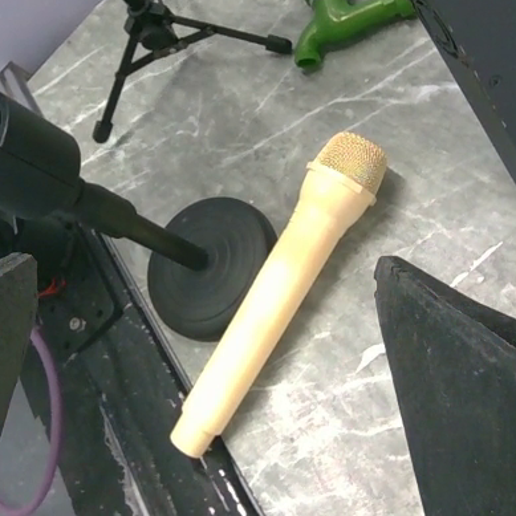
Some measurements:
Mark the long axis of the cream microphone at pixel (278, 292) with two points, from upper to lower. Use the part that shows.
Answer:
(367, 140) and (184, 452)
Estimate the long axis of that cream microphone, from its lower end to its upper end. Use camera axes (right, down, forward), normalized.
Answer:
[0.50, -0.86, -0.11]
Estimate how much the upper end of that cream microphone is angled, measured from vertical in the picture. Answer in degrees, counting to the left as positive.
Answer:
-30
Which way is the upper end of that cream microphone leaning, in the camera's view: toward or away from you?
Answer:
Toward
